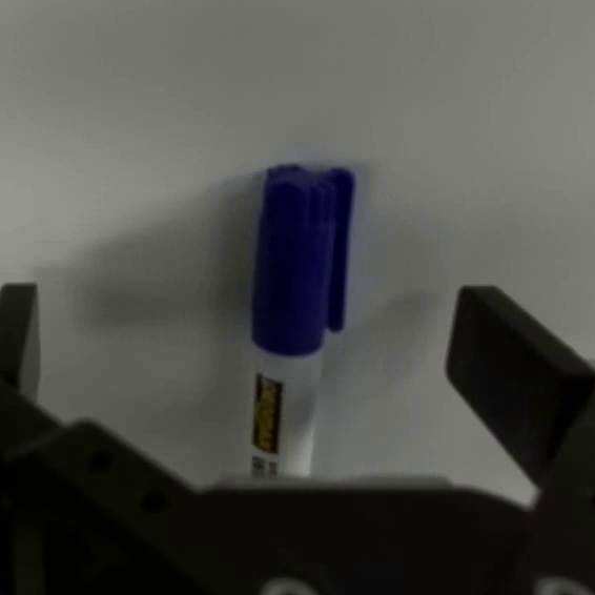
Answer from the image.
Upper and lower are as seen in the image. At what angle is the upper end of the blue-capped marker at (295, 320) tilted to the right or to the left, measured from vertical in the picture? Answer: To the right by 7°
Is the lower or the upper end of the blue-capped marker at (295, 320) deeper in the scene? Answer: The lower end
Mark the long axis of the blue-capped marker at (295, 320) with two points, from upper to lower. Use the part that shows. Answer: (314, 166) and (275, 479)
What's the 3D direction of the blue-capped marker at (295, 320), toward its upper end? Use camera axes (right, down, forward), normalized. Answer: (0.12, -0.88, -0.45)
